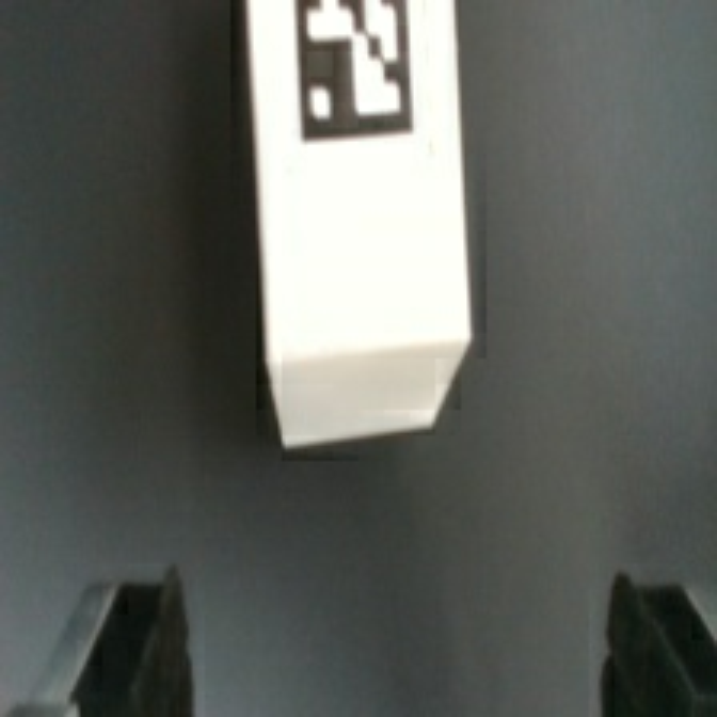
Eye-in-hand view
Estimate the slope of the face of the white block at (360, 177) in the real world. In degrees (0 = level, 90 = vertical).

1°

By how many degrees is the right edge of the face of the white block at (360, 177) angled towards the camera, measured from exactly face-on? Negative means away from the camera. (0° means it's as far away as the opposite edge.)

-4

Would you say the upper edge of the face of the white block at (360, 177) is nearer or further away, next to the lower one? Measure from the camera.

further away

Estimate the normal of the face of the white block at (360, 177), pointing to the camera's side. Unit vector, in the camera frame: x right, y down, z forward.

x=0.07, y=-0.09, z=-0.99

